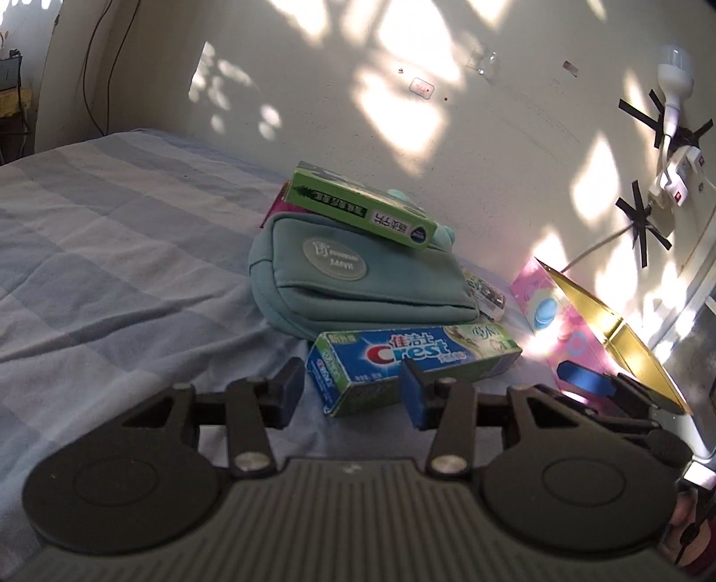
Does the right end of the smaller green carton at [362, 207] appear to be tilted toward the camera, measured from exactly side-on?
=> No.
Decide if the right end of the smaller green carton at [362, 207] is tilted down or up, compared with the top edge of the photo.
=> Down.
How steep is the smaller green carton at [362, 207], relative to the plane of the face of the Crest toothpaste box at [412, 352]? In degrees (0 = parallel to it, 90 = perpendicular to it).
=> 0 deg.
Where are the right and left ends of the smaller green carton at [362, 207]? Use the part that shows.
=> [432, 236] and [290, 181]
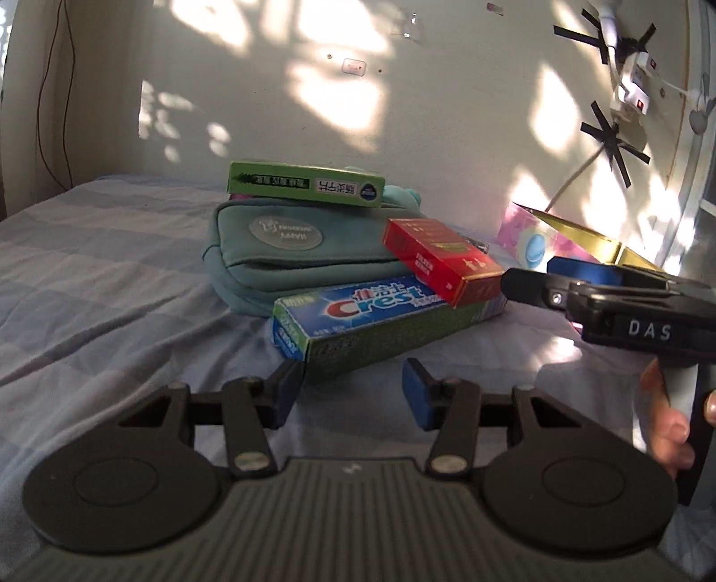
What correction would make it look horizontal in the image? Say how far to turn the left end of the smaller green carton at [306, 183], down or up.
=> Turn it down by 7 deg.
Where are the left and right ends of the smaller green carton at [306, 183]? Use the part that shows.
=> [228, 176] and [383, 194]
